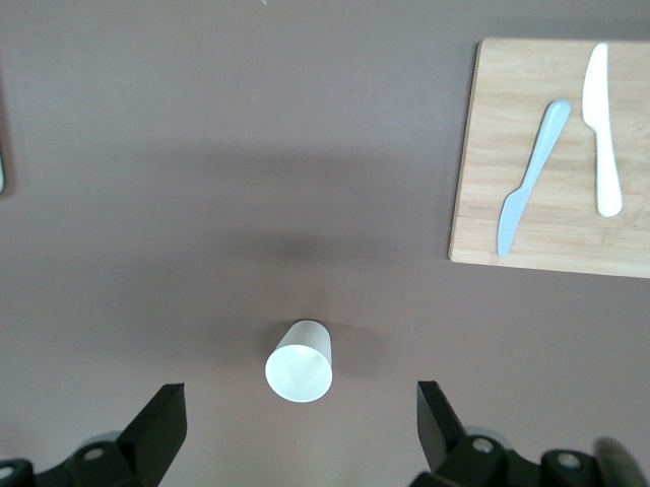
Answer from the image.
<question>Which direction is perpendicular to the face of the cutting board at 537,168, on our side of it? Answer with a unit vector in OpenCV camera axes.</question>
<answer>x=-0.11, y=0.26, z=-0.96</answer>
